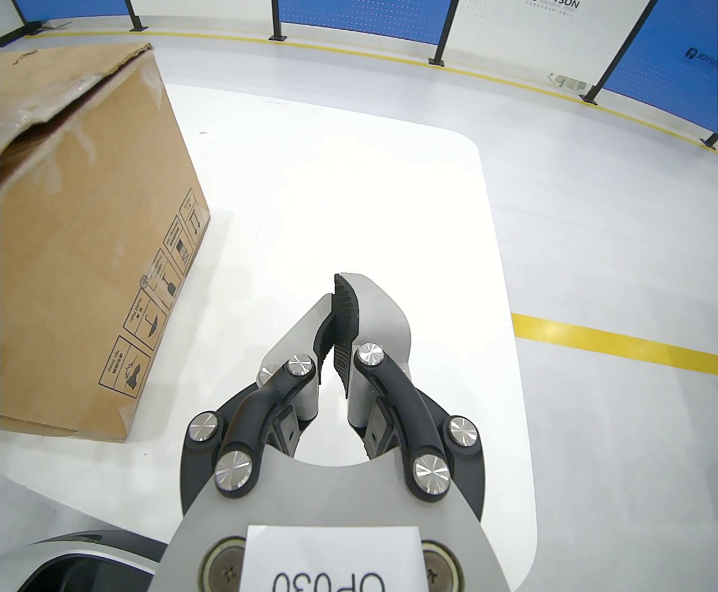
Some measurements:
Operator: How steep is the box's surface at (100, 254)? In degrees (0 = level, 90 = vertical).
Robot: 88°
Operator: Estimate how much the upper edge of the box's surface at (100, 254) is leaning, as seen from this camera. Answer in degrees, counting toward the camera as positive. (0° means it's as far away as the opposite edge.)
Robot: 6
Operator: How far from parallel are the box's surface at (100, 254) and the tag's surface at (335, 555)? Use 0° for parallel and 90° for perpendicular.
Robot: 84°
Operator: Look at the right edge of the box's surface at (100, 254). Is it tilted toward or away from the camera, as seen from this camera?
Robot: away
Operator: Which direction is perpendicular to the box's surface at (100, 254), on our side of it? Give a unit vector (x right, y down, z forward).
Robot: (0.99, 0.10, 0.13)
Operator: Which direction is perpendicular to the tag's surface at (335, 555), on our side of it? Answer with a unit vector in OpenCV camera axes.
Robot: (0.04, -0.82, -0.58)
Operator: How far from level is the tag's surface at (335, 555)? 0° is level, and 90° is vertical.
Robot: 25°
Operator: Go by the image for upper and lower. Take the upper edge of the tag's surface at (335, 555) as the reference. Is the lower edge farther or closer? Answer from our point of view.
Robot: closer
